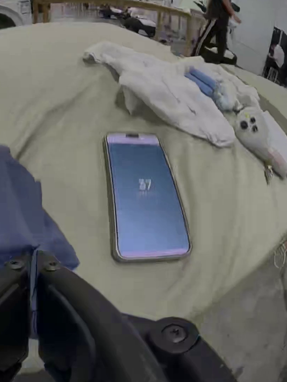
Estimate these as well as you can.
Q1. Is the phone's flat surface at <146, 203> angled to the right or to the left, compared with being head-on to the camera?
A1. right

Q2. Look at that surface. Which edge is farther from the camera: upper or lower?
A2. the upper edge

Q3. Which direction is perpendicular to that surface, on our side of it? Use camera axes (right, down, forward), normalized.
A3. (0.31, -0.56, -0.77)

